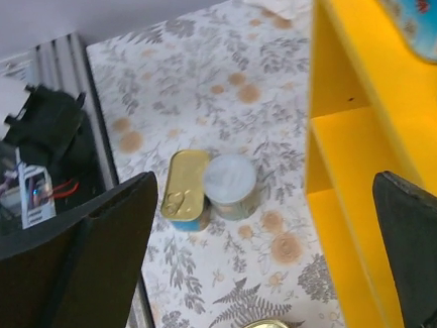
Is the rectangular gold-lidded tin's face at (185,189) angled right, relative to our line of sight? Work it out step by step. Normal (right, down, forward): x=-0.20, y=-0.45, z=-0.87
Result: no
